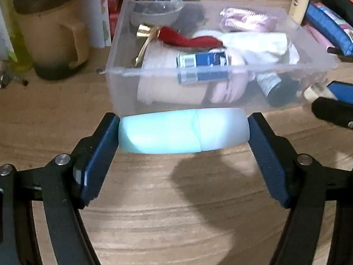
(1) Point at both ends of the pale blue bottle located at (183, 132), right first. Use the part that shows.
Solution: (249, 126) and (118, 134)
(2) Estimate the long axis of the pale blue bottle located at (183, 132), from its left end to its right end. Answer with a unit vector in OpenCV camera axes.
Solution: (1.00, -0.06, -0.01)
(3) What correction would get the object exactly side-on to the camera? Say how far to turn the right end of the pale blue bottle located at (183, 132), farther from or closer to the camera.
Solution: turn it 2° closer to the camera
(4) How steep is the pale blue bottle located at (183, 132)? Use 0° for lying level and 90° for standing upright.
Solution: 5°
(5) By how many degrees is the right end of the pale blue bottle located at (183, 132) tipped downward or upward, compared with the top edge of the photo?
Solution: 4° upward
